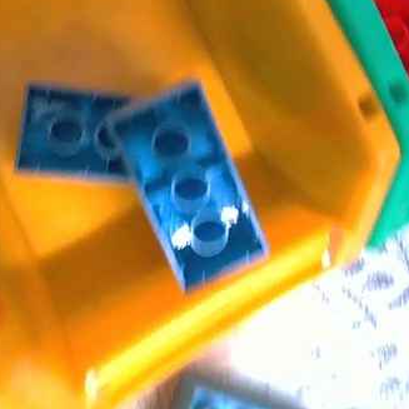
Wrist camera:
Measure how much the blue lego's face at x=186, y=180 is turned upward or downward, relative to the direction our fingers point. 17 degrees upward.
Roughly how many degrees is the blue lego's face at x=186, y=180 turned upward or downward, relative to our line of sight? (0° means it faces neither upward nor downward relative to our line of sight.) 17 degrees downward.
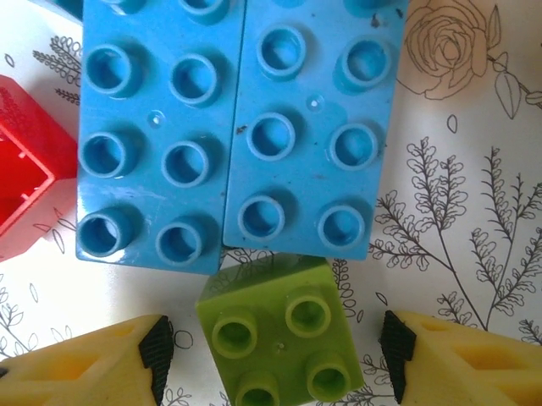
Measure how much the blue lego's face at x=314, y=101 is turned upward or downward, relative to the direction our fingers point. 17 degrees upward.
